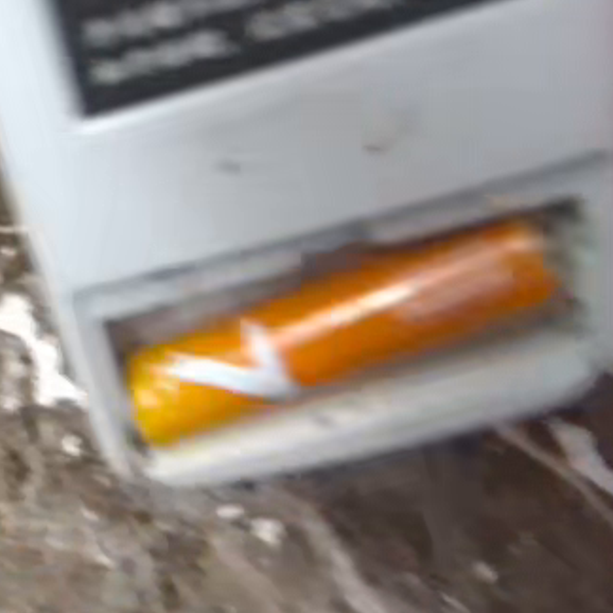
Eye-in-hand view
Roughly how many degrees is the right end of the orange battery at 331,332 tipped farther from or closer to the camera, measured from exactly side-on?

Closer by 1 degree

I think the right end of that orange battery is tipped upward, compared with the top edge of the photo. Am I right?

Yes

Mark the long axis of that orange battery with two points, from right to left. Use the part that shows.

550,248 and 129,409

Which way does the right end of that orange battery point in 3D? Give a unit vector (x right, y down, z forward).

[0.93, -0.36, -0.03]

